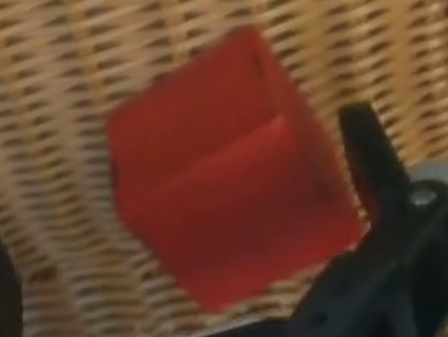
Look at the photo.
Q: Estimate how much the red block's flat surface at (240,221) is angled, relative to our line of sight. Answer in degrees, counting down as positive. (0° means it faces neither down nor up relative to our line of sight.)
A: 38
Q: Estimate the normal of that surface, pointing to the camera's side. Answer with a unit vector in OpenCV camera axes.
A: (0.10, 0.58, -0.81)
